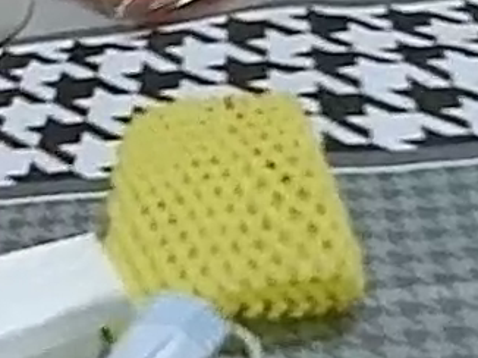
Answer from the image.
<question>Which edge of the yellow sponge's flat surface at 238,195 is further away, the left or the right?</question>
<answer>the left edge</answer>
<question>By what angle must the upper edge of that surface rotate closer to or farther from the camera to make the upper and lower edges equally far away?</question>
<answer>turn it closer to the camera by 55 degrees</answer>
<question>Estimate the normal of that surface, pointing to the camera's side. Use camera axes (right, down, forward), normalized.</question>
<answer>[-0.19, -0.81, -0.55]</answer>
